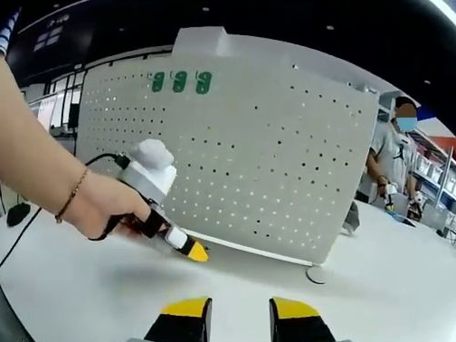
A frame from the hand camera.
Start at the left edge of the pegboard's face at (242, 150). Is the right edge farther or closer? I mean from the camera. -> Closer
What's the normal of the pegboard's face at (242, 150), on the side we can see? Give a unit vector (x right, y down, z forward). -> x=-0.23, y=0.19, z=-0.95
